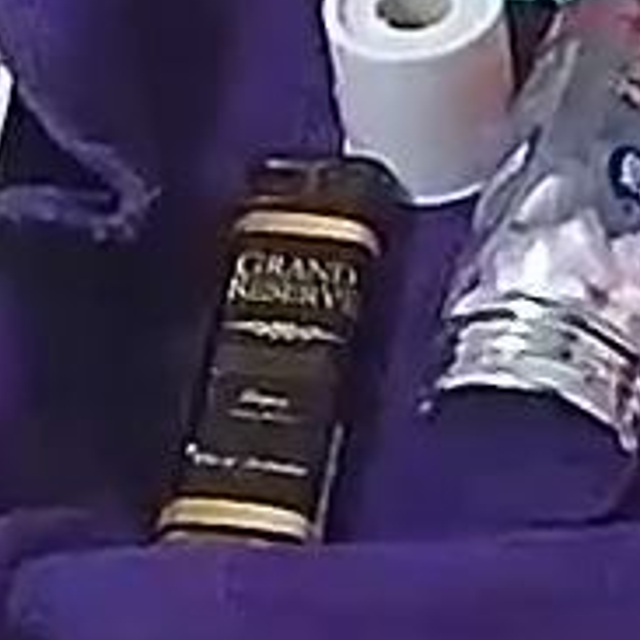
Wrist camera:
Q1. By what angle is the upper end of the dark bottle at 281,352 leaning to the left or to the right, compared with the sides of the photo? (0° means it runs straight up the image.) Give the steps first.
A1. Ends: upper 323,149; lower 243,555
Result: Right by 11°.

